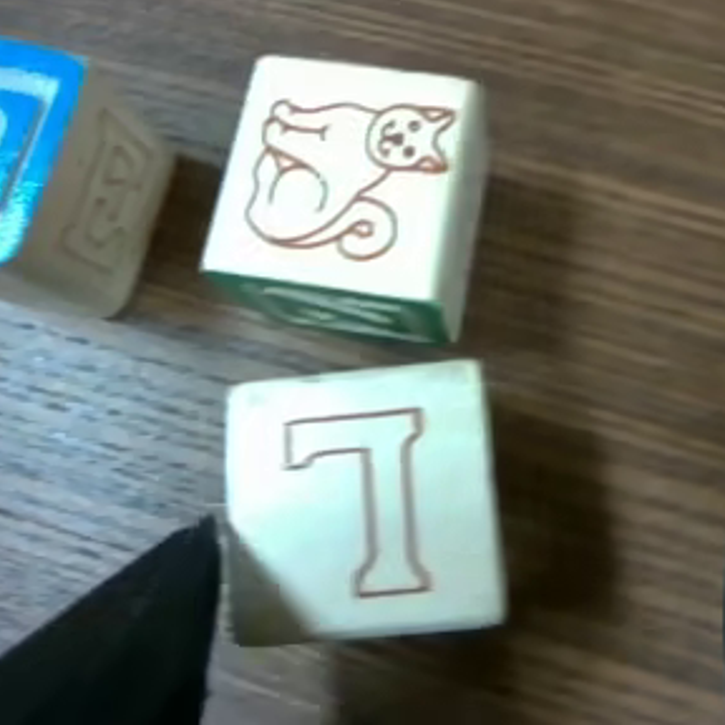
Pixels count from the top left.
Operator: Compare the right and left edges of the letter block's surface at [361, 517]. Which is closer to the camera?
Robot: right
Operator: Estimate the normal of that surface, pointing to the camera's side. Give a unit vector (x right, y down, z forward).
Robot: (-0.18, -0.14, -0.97)
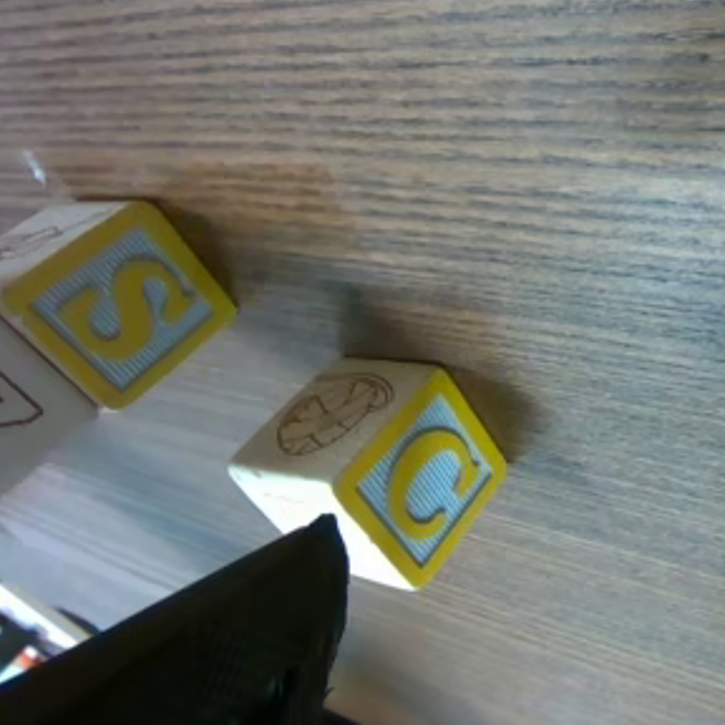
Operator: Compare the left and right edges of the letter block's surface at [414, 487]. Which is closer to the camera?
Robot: left
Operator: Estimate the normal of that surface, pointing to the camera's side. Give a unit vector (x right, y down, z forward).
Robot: (0.60, 0.06, -0.80)
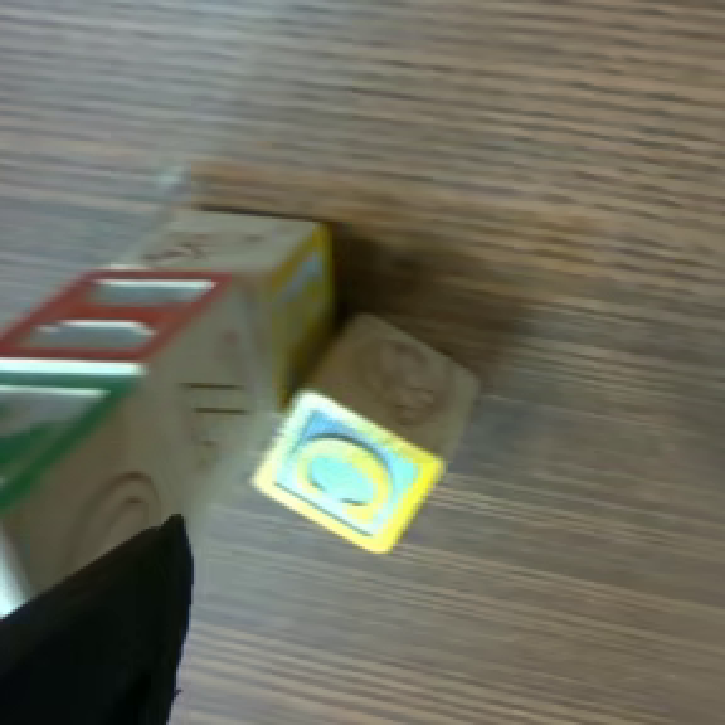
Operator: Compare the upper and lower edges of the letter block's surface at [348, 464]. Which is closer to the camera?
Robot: upper
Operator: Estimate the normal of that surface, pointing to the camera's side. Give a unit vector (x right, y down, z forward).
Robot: (-0.31, 0.51, -0.80)
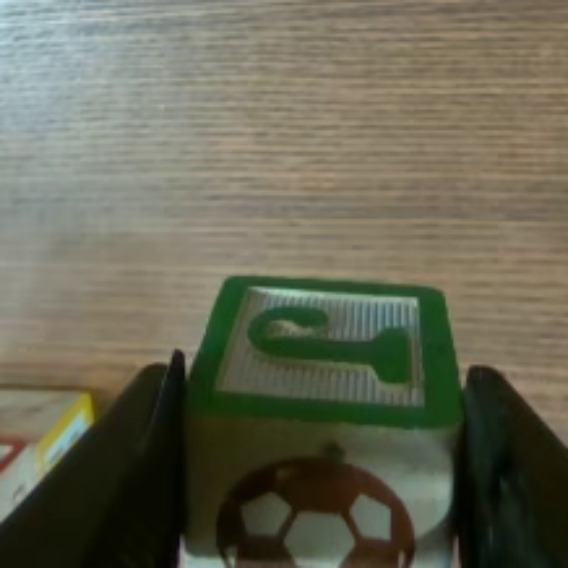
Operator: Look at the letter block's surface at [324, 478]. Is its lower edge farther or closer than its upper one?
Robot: farther
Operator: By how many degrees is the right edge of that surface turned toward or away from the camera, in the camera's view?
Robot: 4 deg toward
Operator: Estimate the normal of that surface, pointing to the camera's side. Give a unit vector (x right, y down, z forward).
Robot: (-0.11, 0.41, -0.91)
